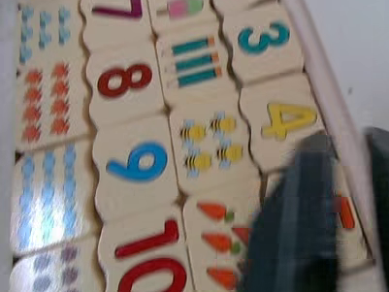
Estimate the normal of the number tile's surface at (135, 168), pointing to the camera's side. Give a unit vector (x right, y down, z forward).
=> (-0.29, -0.35, -0.89)
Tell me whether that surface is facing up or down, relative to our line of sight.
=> up
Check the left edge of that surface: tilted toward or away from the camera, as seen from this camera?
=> away
